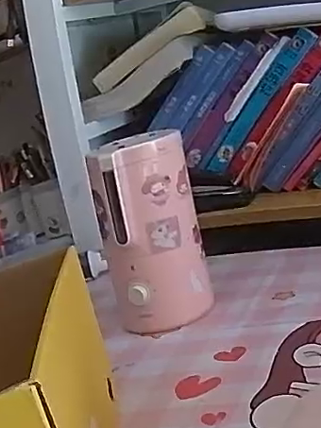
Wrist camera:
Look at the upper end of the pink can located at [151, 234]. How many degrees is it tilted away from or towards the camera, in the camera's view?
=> 13° towards
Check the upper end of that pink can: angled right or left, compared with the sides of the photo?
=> left
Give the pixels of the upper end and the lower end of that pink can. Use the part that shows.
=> [139, 136] and [166, 332]
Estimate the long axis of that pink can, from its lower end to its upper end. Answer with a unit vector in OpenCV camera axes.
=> x=-0.16, y=-0.97, z=-0.20
